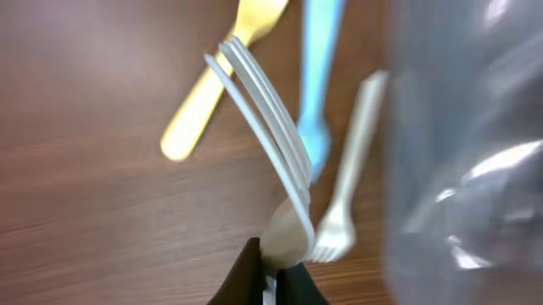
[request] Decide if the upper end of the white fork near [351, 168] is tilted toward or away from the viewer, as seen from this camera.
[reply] toward
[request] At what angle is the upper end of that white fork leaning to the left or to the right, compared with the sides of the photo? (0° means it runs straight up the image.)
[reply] 14° right
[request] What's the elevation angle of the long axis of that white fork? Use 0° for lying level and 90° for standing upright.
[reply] 0°
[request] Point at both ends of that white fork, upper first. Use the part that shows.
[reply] [375, 69] and [326, 267]
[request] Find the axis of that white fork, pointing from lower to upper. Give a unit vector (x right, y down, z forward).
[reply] x=0.11, y=-0.91, z=-0.39
